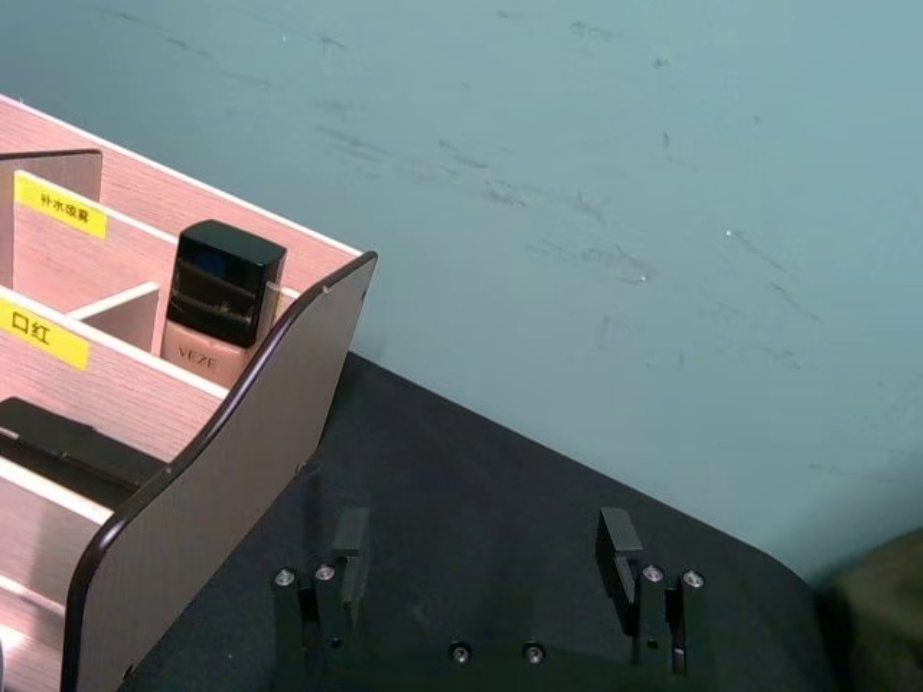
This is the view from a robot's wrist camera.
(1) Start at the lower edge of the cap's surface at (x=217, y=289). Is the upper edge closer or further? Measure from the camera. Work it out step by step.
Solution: Normal (right, down, forward): x=-0.07, y=0.43, z=-0.90
Result: Closer.
